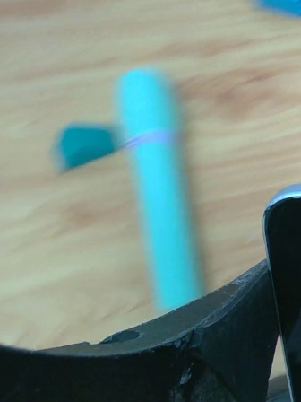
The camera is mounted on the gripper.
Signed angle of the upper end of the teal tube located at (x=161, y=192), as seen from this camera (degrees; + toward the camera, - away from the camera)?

-20

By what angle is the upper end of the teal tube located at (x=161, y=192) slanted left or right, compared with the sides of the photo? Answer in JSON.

{"direction": "left", "degrees": 10}

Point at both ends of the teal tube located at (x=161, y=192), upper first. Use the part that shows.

(x=139, y=69) and (x=183, y=307)

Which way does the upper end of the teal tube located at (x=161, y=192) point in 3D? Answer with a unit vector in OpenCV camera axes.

x=-0.13, y=-0.94, z=0.31

